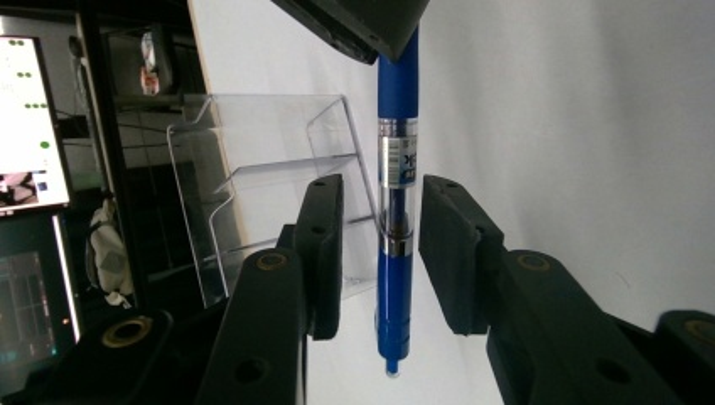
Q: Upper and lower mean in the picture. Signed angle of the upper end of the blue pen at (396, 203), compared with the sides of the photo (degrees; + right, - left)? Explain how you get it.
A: Ends: upper (400, 31); lower (393, 375)
Result: 1
